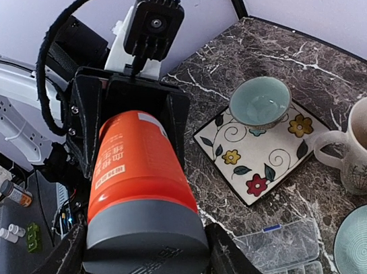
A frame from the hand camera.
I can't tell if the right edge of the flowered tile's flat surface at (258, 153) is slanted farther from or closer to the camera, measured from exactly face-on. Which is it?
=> Closer to the camera
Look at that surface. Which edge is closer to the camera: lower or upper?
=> The lower edge
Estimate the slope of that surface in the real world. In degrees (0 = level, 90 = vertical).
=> 1 degree
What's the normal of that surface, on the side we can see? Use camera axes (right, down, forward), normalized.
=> [-0.40, -0.57, -0.72]
